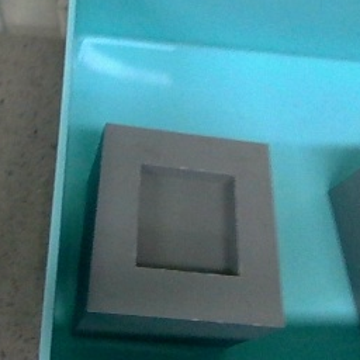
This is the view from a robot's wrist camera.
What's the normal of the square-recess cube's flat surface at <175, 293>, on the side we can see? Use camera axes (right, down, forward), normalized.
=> (0.27, -0.40, -0.87)
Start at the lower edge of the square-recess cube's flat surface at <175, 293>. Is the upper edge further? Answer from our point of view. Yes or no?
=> Yes.
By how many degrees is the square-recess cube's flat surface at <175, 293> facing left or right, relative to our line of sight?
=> Right by 16 degrees.
